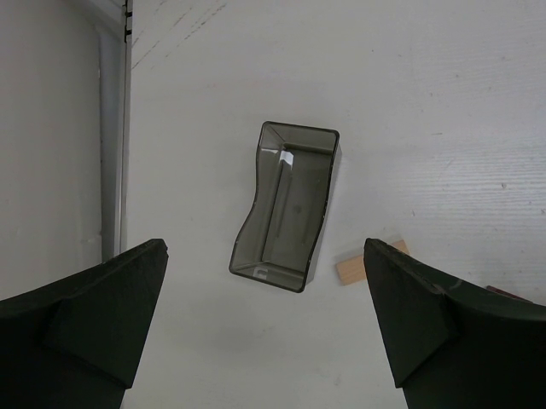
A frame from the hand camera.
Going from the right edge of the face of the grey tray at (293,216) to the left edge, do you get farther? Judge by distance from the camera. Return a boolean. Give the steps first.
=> Normal (right, down, forward): [-0.31, -0.10, -0.94]
Result: true
